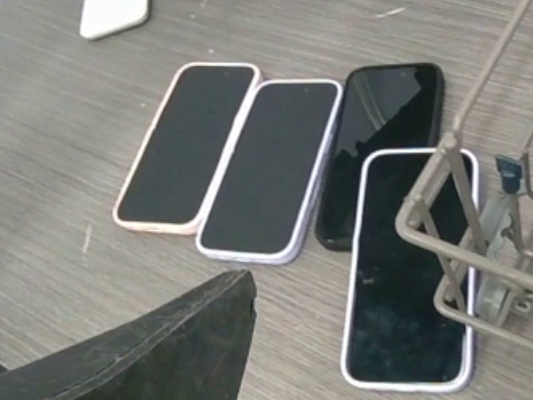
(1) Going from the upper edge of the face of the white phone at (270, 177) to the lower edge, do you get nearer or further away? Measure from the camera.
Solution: Nearer.
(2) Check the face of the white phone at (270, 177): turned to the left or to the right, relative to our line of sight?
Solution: To the left.
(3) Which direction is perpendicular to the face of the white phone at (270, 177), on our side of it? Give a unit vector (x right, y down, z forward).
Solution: [-0.40, -0.50, -0.76]
